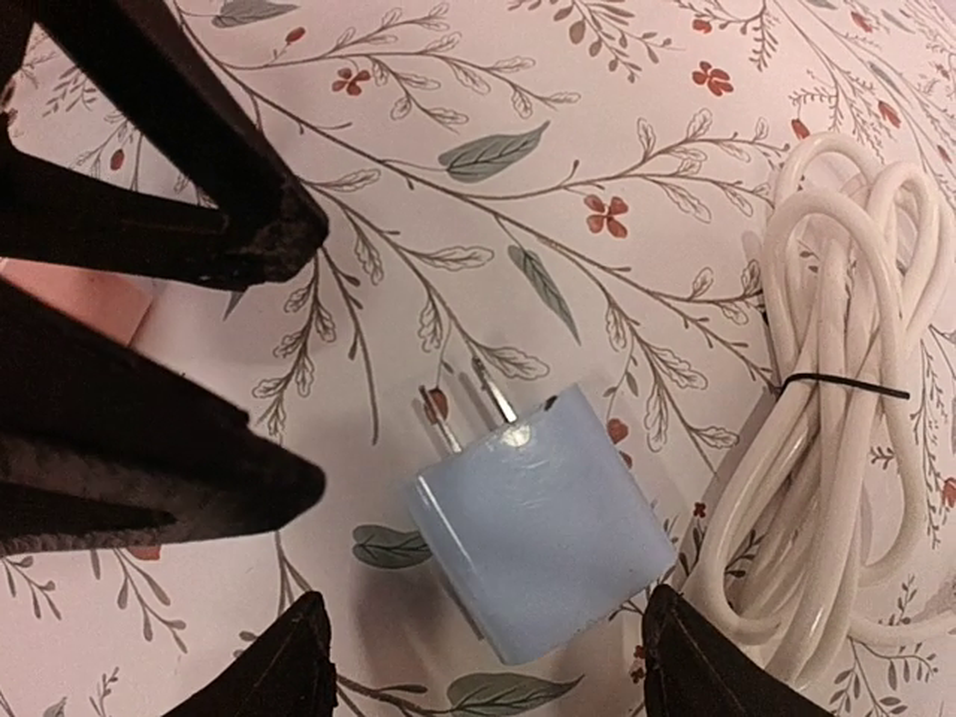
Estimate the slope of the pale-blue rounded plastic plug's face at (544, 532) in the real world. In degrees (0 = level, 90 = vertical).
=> 2°.
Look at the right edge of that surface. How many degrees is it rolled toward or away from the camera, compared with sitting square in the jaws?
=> Away from the camera by 3°.
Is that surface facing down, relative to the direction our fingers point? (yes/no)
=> No.
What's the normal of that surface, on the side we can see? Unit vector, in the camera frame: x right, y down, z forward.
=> (0.03, -0.22, -0.98)
